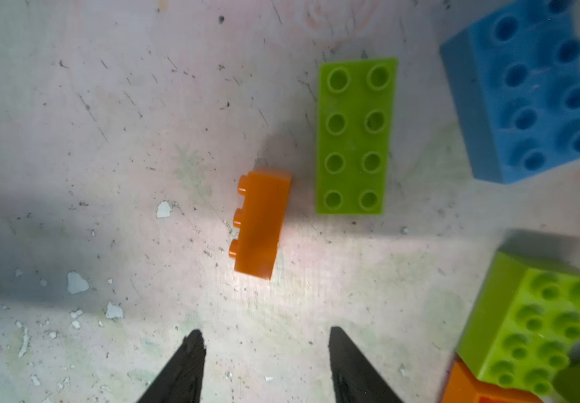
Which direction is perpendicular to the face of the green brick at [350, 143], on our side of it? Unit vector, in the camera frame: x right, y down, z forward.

x=-0.03, y=0.21, z=-0.98

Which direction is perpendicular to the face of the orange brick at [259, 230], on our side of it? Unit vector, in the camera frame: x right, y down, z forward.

x=0.03, y=0.16, z=-0.99

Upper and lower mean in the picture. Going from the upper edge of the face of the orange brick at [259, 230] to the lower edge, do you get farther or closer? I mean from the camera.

Farther.

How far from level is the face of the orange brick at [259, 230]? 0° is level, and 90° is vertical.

6 degrees.

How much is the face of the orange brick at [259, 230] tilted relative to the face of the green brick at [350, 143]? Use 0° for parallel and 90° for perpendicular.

4 degrees.

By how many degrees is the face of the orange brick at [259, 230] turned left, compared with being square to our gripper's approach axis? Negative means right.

6

